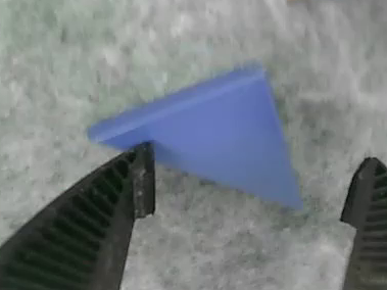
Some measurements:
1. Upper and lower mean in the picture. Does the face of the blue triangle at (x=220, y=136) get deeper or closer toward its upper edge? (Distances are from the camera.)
closer
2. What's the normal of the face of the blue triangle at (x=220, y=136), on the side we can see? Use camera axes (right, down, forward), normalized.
[0.06, 0.58, -0.81]
